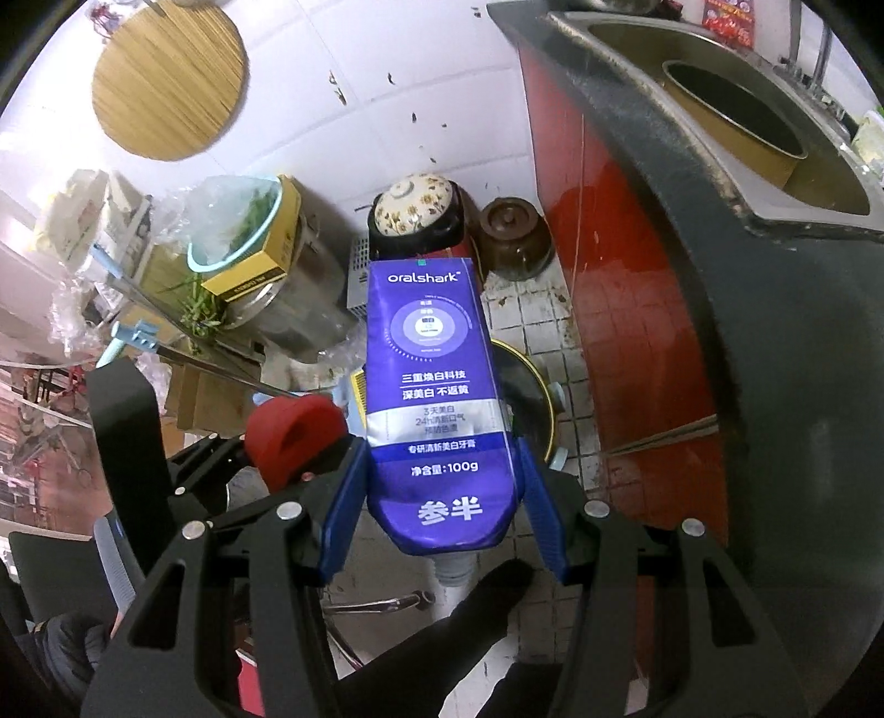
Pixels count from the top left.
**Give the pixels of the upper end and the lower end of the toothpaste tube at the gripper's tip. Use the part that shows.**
(414,253) and (458,554)

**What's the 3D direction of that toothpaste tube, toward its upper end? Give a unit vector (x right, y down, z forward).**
[-0.14, -0.91, 0.40]

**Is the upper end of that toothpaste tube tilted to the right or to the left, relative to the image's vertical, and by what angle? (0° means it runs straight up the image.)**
To the left by 8 degrees.

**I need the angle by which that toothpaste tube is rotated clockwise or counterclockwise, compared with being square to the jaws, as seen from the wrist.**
Counterclockwise by 11 degrees.

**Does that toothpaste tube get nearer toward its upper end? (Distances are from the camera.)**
No.

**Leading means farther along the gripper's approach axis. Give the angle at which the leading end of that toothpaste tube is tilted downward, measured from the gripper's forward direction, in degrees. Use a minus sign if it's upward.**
-52

